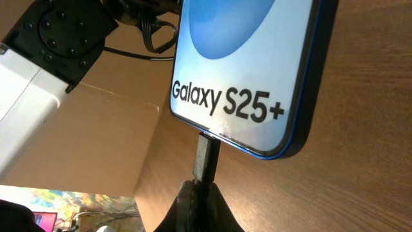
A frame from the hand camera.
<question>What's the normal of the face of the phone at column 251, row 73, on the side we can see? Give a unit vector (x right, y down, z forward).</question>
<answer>x=-0.80, y=-0.08, z=-0.60</answer>
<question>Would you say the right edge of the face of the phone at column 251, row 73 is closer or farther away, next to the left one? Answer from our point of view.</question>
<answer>closer</answer>
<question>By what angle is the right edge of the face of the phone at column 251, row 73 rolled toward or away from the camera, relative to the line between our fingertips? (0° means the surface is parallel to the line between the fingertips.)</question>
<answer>53° toward</answer>
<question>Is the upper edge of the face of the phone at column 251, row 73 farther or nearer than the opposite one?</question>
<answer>farther</answer>
